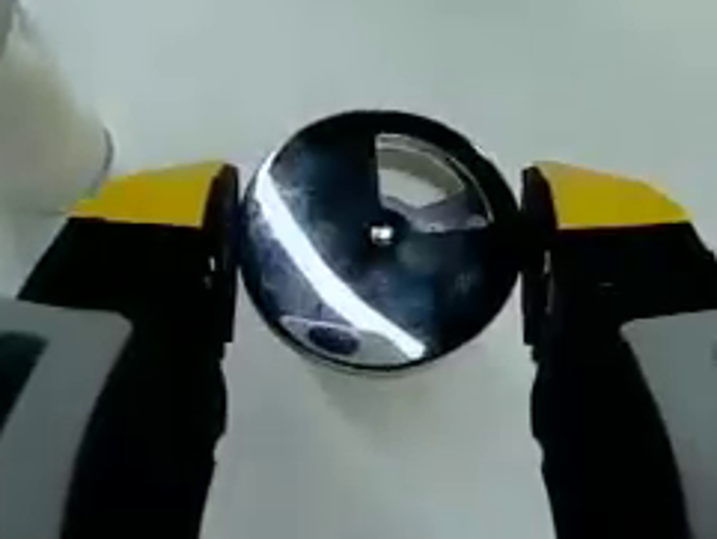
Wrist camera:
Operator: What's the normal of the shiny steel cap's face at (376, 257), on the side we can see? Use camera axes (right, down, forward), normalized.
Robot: x=0.06, y=-0.30, z=-0.95
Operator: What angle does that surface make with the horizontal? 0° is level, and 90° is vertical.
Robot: 10 degrees
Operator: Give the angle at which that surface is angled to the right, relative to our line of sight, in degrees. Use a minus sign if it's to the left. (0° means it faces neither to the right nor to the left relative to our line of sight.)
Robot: 5
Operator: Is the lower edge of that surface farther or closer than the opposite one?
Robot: closer
